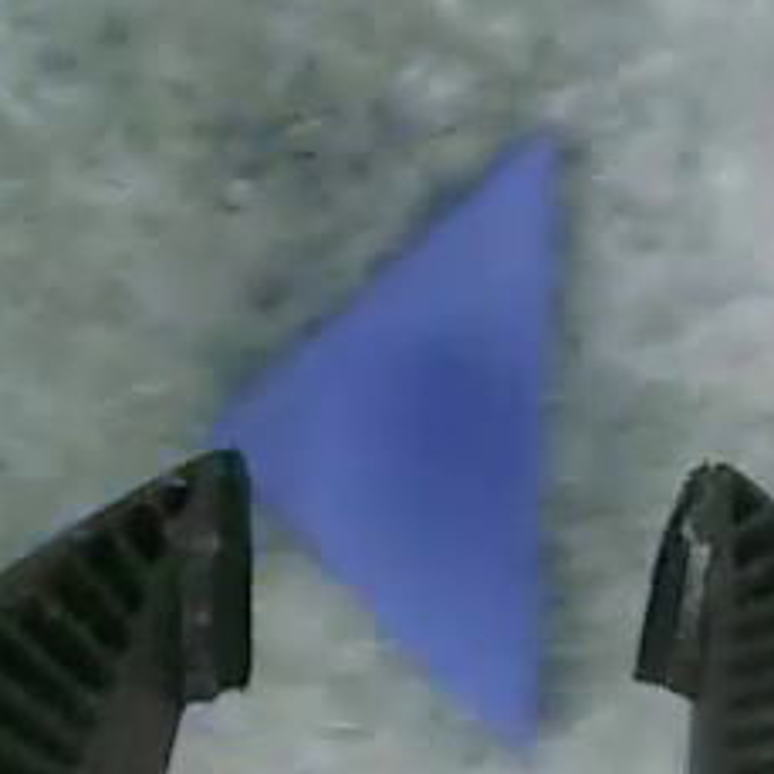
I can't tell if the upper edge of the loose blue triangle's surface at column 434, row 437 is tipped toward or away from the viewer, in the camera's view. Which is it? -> Toward the viewer
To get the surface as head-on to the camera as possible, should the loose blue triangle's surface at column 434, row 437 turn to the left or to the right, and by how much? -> Turn it 4 degrees to the right
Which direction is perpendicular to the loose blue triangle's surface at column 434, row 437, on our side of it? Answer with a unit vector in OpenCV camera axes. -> x=-0.10, y=0.13, z=-0.99
